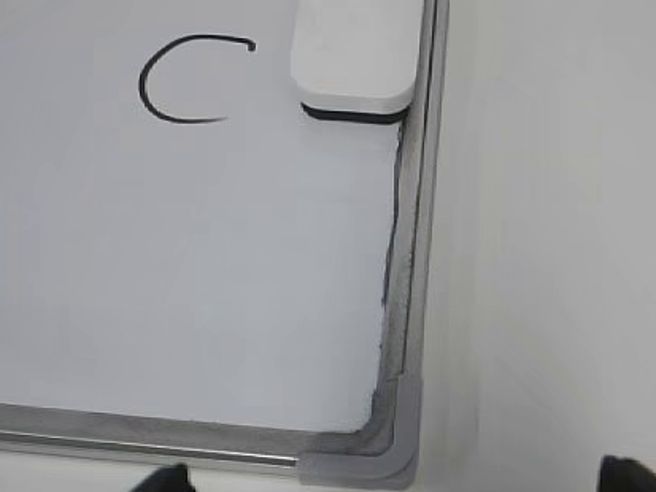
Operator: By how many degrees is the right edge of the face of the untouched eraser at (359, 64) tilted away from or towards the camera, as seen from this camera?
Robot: 3 deg towards
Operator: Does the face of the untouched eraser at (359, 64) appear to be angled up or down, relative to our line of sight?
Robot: Up
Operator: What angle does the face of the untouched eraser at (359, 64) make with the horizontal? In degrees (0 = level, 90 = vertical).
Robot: 2 deg
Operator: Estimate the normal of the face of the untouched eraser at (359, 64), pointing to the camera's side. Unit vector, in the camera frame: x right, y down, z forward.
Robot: [-0.08, -0.52, -0.85]
